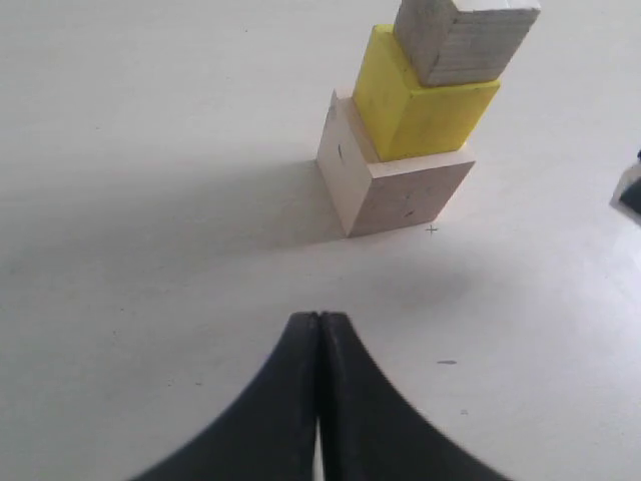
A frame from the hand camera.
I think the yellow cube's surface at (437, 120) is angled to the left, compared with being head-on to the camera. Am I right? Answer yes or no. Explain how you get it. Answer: Normal (right, down, forward): x=0.29, y=0.85, z=-0.43
Result: no
